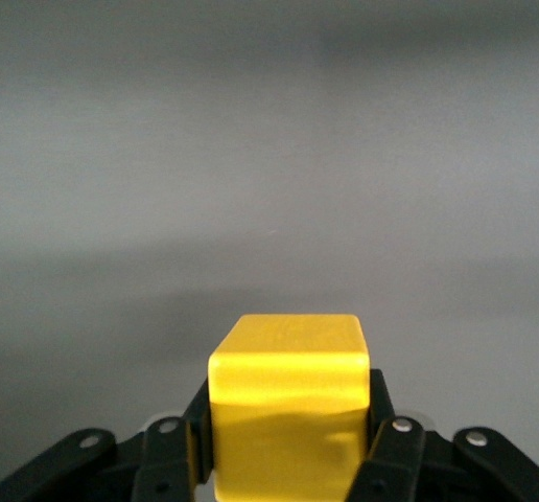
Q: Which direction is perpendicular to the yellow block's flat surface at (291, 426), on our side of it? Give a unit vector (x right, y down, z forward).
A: x=-0.09, y=0.07, z=-0.99
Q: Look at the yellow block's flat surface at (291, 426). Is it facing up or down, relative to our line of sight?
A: down
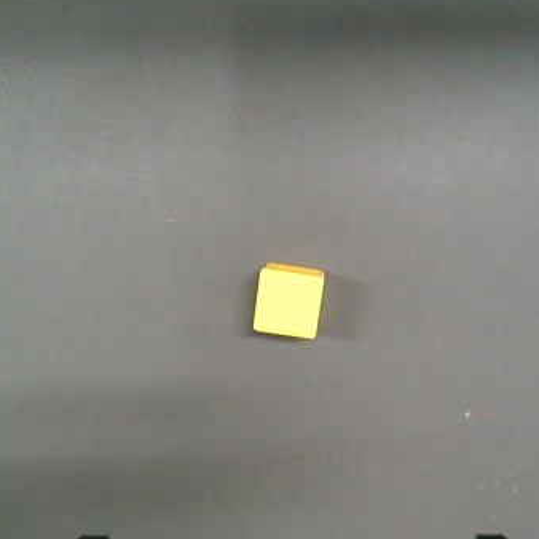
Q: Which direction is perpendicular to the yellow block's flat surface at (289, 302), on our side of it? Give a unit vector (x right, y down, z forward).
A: x=-0.02, y=0.09, z=-1.00
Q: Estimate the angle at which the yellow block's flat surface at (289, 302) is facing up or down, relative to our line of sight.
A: 8 degrees down
